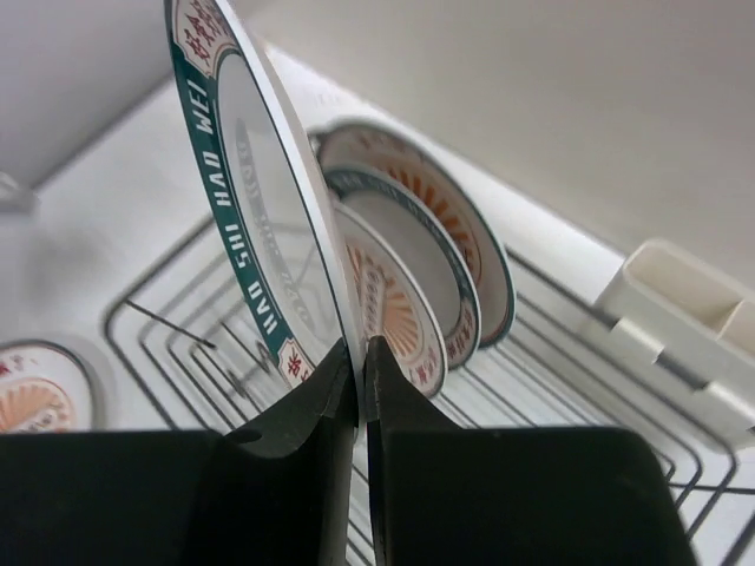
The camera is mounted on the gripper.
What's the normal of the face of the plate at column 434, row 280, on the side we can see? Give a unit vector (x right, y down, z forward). (-0.69, 0.32, -0.64)
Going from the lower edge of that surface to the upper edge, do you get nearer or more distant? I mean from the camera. nearer
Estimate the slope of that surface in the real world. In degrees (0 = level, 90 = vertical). 58°
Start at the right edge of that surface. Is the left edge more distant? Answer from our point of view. yep
